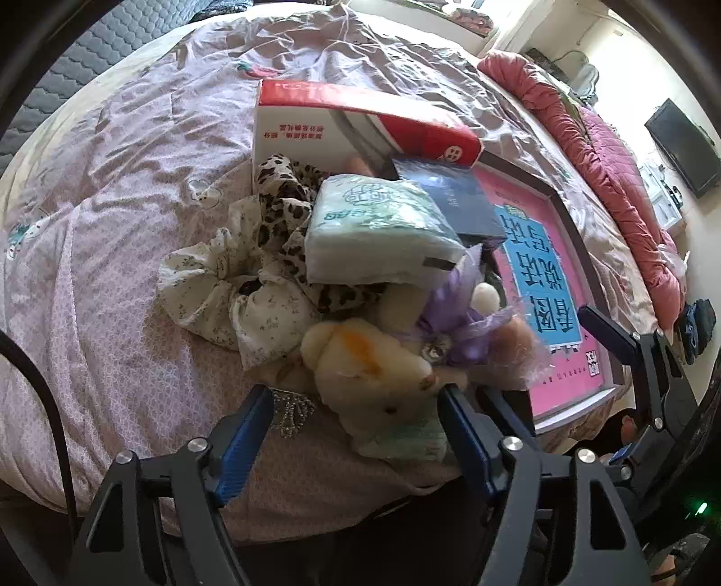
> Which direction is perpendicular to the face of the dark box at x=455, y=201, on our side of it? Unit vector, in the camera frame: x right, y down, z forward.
x=0.23, y=-0.42, z=-0.88
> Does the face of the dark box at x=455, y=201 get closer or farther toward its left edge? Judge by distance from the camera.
Closer.
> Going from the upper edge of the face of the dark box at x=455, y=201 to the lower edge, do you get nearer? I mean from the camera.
Yep.
